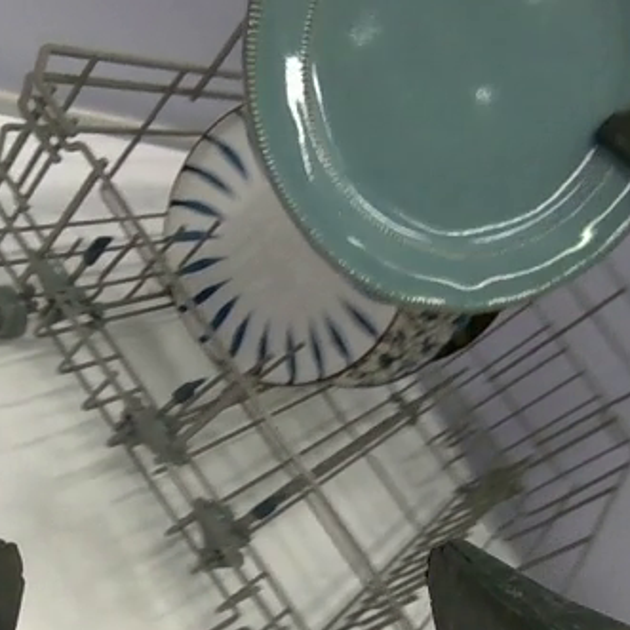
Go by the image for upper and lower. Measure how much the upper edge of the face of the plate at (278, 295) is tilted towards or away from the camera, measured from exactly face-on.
2° towards.
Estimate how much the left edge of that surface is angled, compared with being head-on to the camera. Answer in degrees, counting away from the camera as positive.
26
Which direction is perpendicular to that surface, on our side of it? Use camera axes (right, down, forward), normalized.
x=-0.39, y=0.06, z=-0.92
